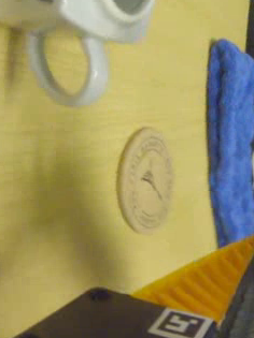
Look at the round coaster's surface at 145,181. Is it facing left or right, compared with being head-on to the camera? Right
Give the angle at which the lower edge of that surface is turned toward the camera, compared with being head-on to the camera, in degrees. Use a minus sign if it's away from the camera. -3
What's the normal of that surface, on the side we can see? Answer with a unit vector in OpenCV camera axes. x=0.84, y=0.02, z=-0.55
